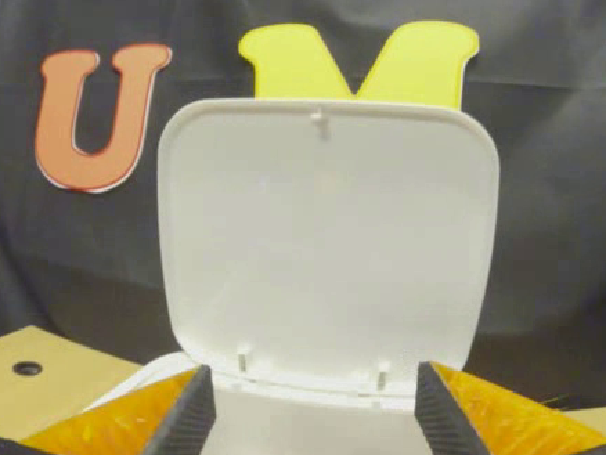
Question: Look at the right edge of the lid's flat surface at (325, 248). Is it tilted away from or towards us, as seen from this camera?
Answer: towards

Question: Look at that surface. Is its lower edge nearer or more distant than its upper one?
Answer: more distant

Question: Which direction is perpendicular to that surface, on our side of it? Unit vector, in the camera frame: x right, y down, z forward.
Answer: (-0.22, 0.24, -0.95)

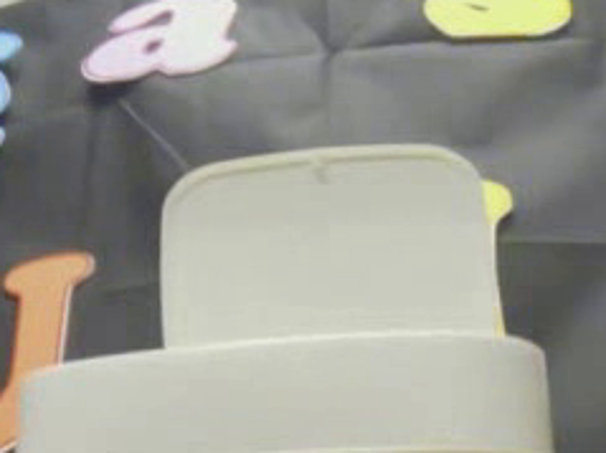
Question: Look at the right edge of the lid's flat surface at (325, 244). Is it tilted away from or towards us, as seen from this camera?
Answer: towards

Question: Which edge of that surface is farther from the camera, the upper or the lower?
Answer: upper

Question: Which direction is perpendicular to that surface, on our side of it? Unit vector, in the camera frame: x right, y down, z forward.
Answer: (-0.19, -0.40, -0.90)

